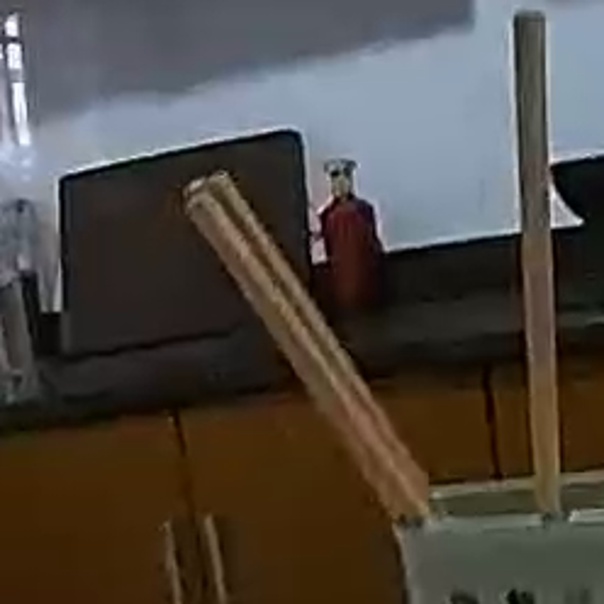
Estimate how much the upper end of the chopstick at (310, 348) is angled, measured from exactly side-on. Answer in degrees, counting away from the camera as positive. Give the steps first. Ends: upper (199, 177); lower (423, 518)
Axis, lower to upper (right, down, forward): x=-0.54, y=-0.83, z=-0.13
Result: -9
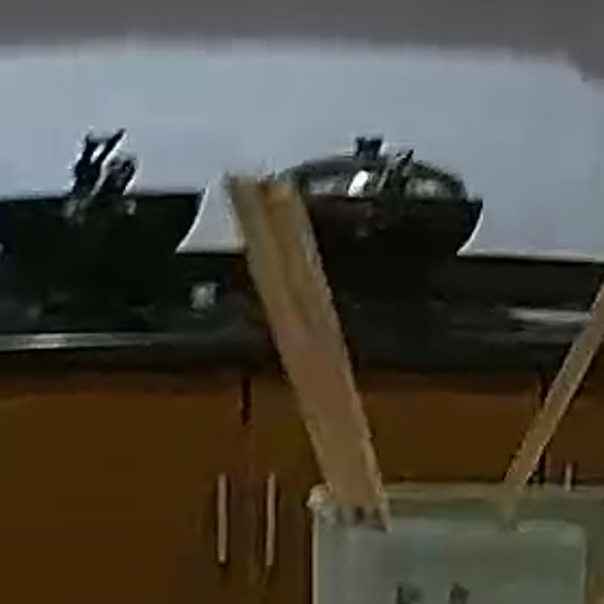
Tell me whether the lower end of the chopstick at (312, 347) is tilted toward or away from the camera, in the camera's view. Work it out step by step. Ends: lower (368, 527); upper (253, 170)
Axis, upper to lower (right, down, forward): x=0.28, y=0.91, z=0.32
Result: Away from the camera.
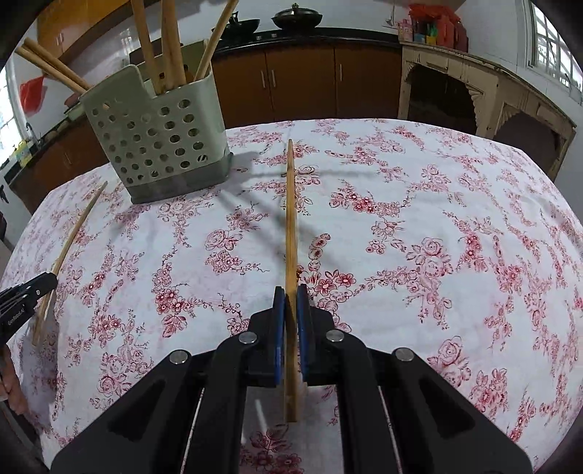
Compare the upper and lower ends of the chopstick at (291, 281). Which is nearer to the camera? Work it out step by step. Ends: lower (291, 422); upper (290, 139)
Axis, upper to lower (right, down, forward): x=0.00, y=0.78, z=-0.63
Result: The lower end.
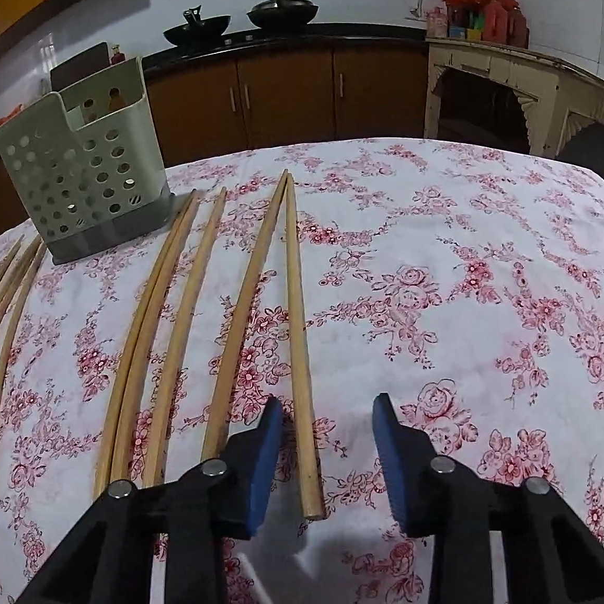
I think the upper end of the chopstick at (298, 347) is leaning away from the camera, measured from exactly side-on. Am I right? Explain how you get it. Ends: upper (290, 174); lower (313, 520)
Axis, lower to upper (right, down, forward): x=-0.06, y=-0.71, z=0.70
Result: Yep.
